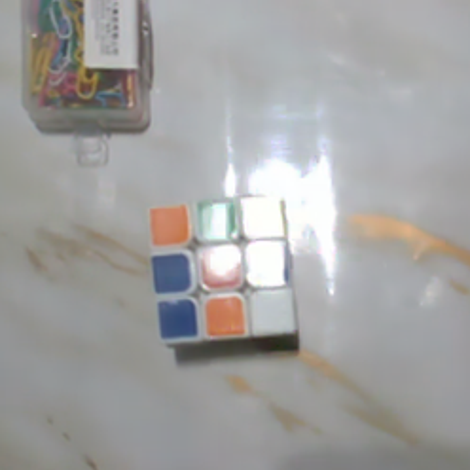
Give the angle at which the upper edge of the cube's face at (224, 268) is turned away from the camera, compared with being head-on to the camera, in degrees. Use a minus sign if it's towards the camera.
6
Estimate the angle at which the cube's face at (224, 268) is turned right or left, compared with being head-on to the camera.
3 deg left
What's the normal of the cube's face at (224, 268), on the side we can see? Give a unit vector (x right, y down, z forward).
(-0.04, -0.13, -0.99)
